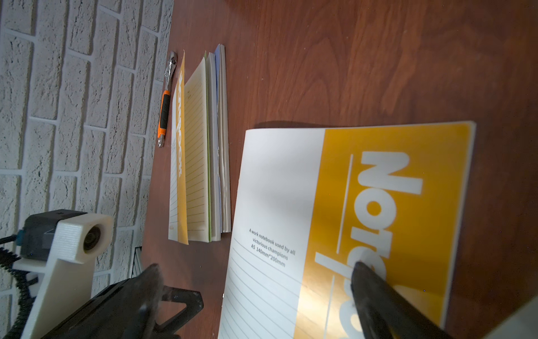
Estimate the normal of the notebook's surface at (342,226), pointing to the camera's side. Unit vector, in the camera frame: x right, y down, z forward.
(-0.72, -0.10, -0.69)

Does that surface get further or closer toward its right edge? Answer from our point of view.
closer

